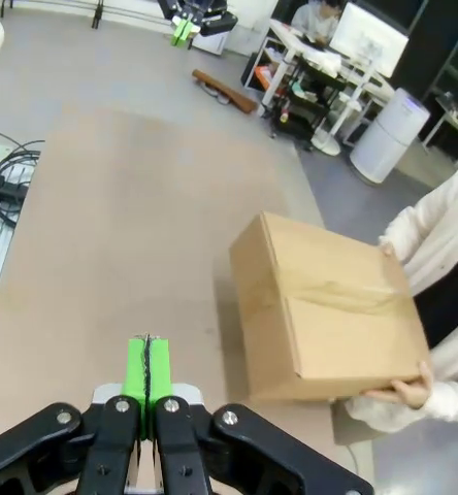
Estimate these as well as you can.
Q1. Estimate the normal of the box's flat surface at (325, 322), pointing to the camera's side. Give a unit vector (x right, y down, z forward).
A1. [0.49, -0.55, -0.68]

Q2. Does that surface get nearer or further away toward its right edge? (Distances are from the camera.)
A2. Further away.

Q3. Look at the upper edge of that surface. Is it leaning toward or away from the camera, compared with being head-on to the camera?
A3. Away from the camera.

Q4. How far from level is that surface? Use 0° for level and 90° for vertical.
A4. 5°.

